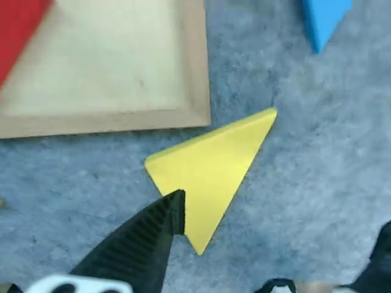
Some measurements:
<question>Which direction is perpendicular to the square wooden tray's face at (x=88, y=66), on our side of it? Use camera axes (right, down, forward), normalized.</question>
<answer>x=-0.03, y=0.38, z=-0.92</answer>
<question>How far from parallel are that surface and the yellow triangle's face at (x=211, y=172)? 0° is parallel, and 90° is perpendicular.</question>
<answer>1°</answer>
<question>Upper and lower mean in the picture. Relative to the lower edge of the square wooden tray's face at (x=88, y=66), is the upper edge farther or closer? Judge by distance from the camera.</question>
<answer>closer</answer>
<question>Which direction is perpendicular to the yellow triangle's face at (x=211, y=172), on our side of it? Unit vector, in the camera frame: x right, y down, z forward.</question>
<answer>x=-0.02, y=0.40, z=-0.92</answer>
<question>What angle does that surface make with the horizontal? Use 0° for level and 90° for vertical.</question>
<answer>2°</answer>
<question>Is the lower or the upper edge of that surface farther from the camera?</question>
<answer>lower</answer>
